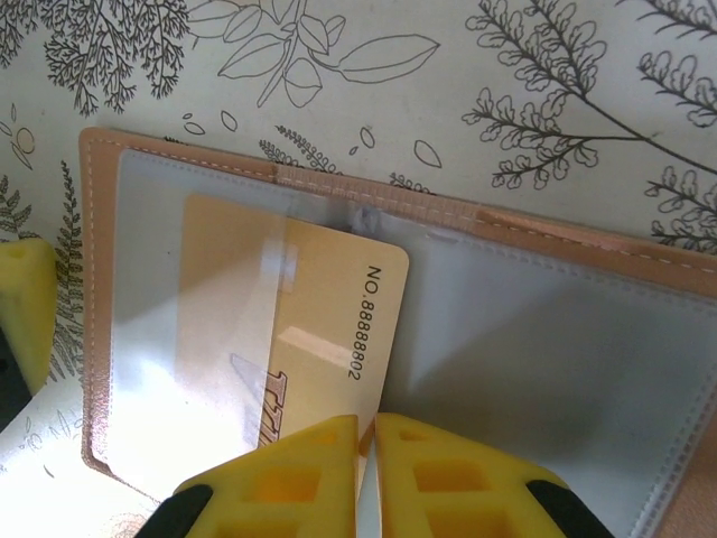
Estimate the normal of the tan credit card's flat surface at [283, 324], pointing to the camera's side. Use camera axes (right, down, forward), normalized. (-0.37, 0.16, -0.91)
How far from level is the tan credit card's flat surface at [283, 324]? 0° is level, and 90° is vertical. 2°
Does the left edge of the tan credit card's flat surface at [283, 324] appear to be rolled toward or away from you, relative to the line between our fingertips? away
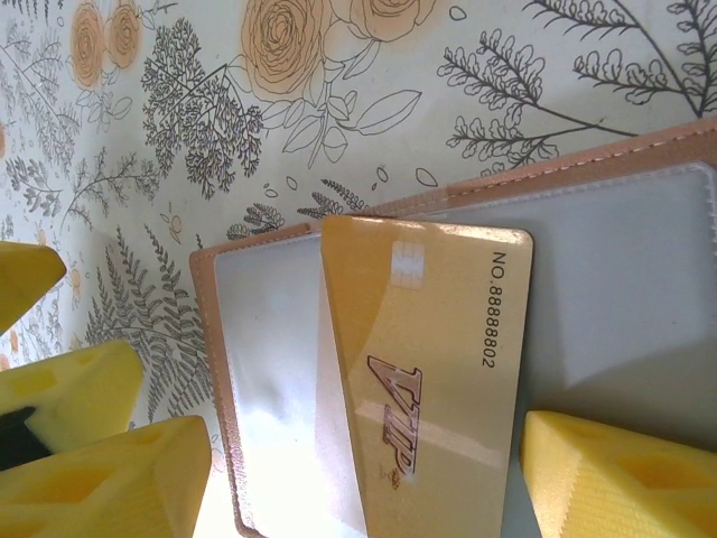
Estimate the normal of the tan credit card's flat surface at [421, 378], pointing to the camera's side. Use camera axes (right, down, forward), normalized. (-0.56, 0.13, -0.81)
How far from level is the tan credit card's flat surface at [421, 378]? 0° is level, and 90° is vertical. 4°
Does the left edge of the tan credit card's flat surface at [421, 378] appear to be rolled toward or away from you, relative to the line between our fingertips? away
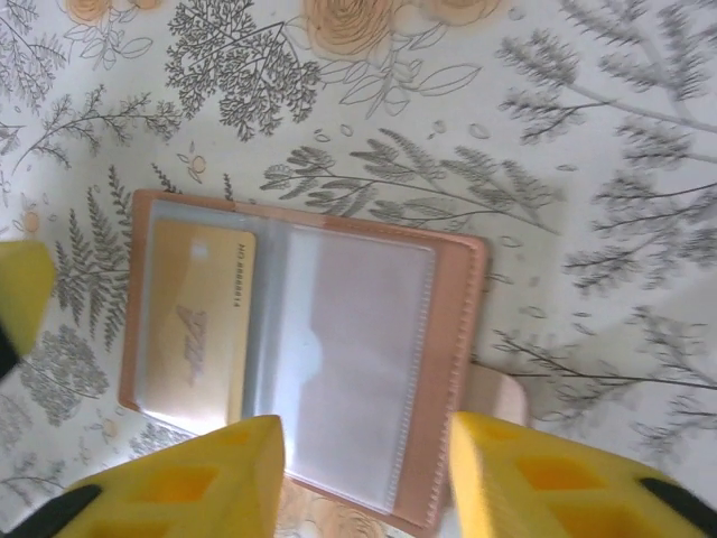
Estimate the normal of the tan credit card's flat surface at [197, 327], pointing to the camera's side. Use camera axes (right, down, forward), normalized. (-0.49, 0.07, -0.87)
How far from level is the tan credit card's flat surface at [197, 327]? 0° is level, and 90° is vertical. 5°
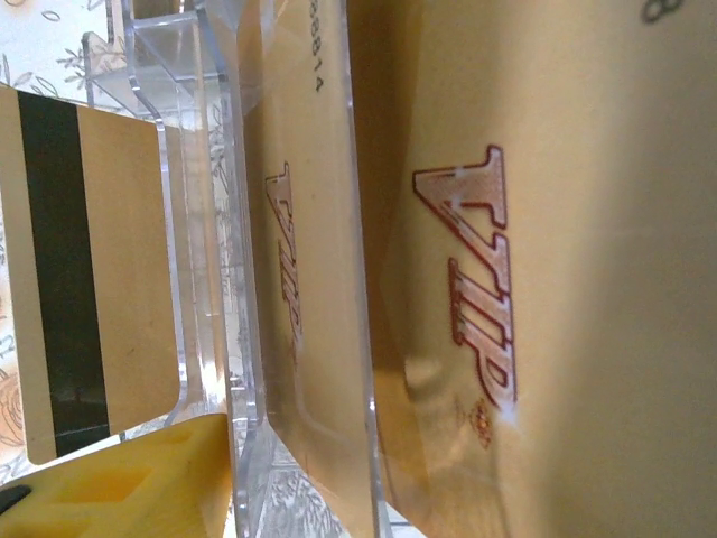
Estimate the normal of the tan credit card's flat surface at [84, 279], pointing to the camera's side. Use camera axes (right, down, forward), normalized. (0.84, -0.07, -0.55)
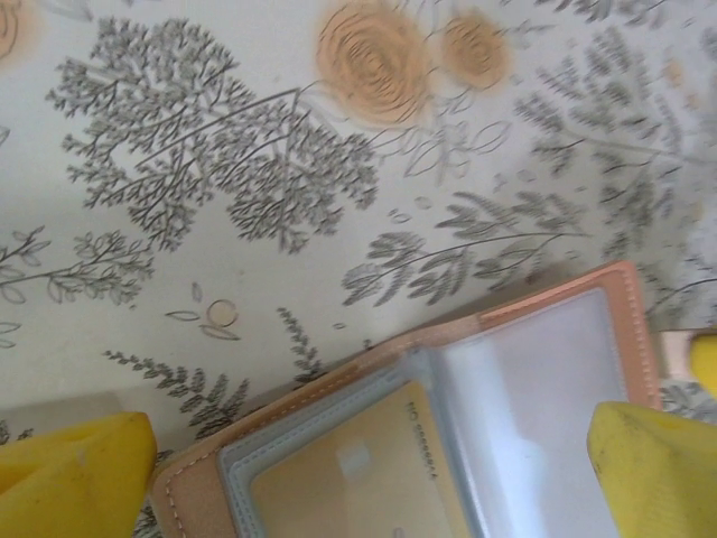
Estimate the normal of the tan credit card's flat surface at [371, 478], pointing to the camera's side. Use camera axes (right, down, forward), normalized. (0.43, -0.05, -0.90)
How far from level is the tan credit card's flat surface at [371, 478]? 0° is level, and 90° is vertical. 1°
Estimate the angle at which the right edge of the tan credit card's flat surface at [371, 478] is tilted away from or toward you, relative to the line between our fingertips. 26° away
